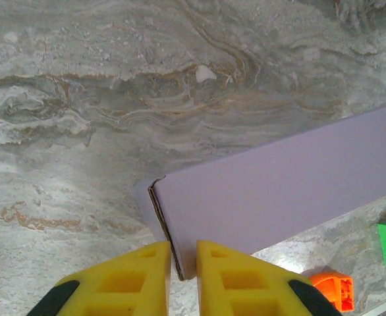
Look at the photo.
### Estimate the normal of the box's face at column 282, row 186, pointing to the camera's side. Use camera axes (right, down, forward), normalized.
x=0.23, y=-0.22, z=-0.95

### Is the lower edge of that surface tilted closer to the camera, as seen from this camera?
yep

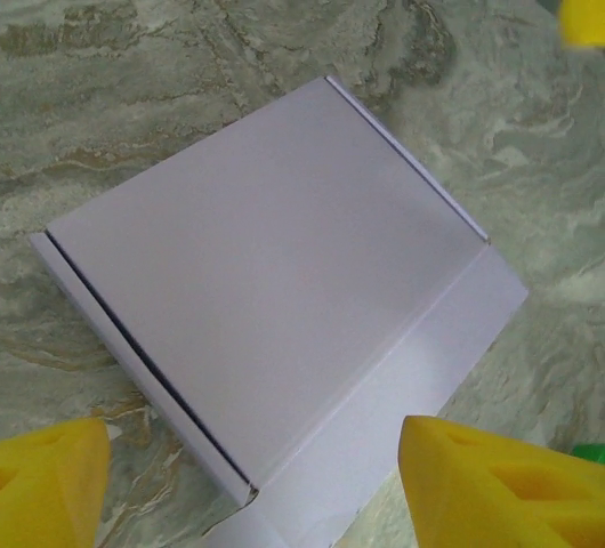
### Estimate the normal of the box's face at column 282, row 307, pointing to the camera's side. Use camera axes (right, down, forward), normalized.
x=0.37, y=-0.37, z=-0.85

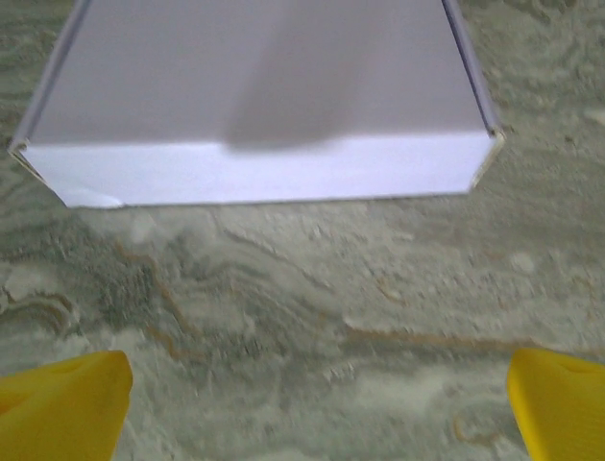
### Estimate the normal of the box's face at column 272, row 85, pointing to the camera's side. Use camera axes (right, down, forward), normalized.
x=-0.03, y=-0.46, z=-0.89

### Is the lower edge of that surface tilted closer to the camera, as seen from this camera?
yep

